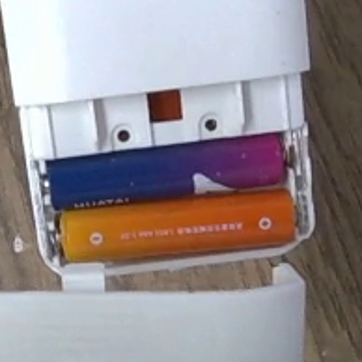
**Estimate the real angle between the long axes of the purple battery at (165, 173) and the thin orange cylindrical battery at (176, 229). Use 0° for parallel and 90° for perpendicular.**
3 degrees

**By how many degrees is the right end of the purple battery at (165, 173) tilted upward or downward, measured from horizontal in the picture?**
8 degrees upward

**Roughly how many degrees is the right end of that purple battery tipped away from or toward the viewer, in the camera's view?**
3 degrees away from the viewer

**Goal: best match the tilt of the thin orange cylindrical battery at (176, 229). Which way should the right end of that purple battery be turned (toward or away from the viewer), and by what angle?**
Turn it 3 degrees toward the viewer

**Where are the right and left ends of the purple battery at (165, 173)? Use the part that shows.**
(285, 156) and (48, 189)

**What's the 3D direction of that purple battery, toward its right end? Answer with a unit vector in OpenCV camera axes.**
x=0.99, y=-0.14, z=0.08

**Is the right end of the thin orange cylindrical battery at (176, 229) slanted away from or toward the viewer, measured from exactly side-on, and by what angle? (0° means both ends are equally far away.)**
1 degree away from the viewer

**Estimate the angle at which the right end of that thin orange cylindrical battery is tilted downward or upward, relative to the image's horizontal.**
6 degrees upward

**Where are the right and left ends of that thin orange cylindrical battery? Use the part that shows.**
(295, 216) and (60, 241)

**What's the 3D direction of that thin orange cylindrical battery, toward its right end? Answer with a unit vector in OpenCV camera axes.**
x=0.99, y=-0.11, z=0.03

